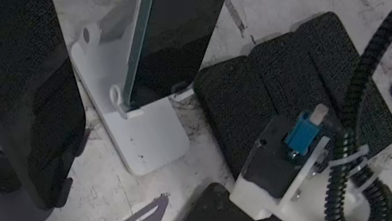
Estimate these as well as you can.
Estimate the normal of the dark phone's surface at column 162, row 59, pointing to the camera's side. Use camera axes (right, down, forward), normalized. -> (0.65, 0.60, -0.46)
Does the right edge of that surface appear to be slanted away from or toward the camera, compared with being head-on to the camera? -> away
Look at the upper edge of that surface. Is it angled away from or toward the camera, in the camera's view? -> toward
